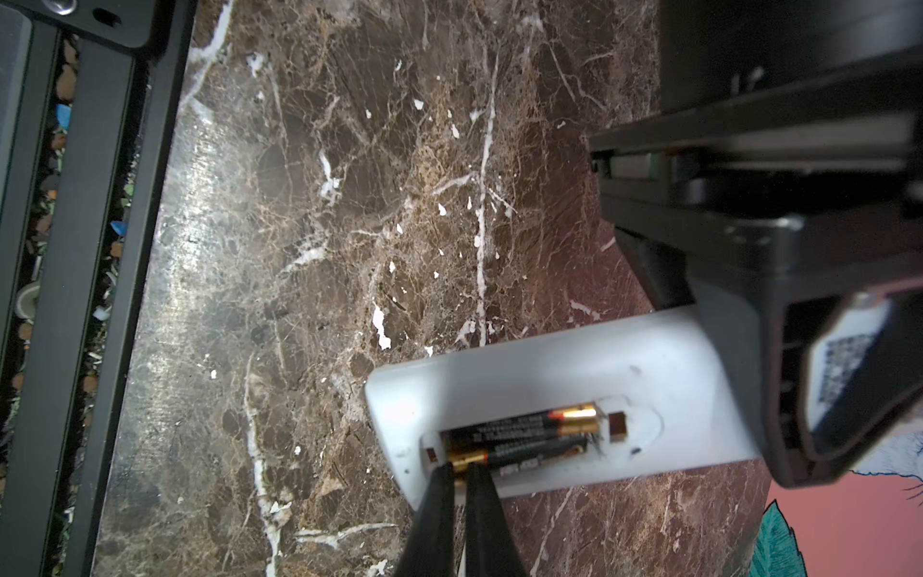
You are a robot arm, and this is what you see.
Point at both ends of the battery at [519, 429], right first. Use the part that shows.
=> [598, 416] and [443, 441]
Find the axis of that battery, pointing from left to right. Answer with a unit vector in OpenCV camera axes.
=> [0.98, -0.20, -0.10]
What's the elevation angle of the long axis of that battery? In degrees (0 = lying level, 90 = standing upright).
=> 25°
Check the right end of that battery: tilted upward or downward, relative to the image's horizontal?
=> Up
